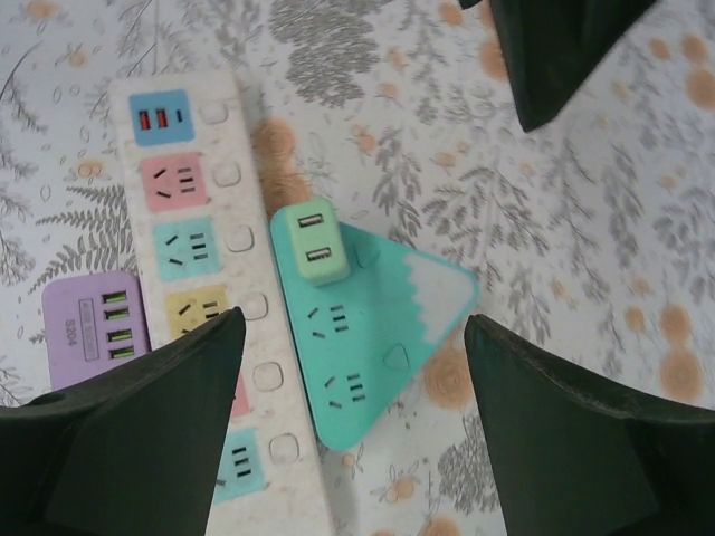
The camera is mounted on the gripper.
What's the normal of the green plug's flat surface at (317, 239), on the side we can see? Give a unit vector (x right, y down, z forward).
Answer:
[0.04, -0.12, -0.99]
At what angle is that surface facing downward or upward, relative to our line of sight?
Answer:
11 deg up
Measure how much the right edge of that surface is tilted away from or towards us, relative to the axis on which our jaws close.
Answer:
3 deg away
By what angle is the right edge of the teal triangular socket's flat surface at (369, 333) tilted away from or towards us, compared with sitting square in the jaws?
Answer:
2 deg away
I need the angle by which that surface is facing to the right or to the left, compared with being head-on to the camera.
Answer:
3 deg right
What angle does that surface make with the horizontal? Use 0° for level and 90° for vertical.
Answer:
10 deg
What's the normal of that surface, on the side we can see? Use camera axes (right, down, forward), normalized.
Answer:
[0.02, -0.11, -0.99]
